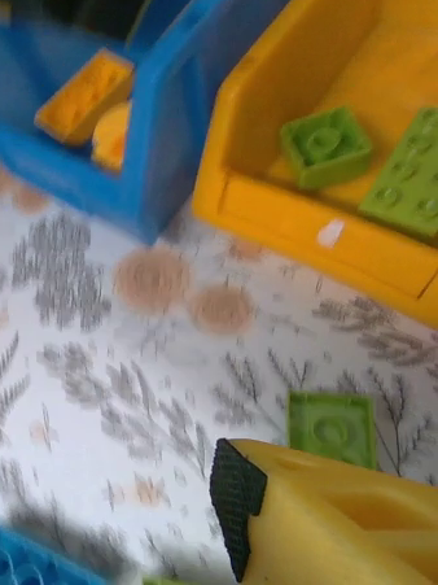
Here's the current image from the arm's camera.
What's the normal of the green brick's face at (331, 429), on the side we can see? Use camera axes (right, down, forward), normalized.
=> x=-0.13, y=-0.37, z=-0.92
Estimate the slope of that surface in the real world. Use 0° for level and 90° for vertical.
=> 3°
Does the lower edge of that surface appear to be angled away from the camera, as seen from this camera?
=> no
